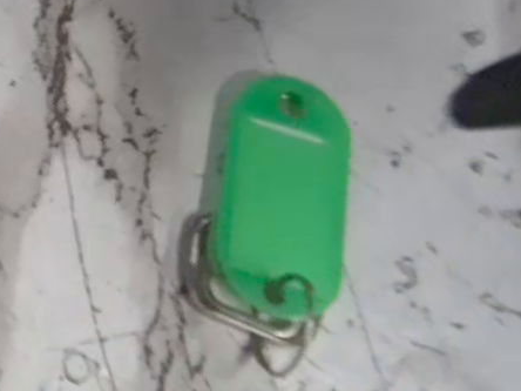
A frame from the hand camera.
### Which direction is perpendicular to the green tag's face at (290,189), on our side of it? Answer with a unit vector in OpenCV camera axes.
(0.48, -0.30, -0.82)

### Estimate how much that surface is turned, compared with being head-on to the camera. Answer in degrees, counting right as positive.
32

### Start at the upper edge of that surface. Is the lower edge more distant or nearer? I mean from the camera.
Nearer

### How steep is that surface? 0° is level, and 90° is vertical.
1°

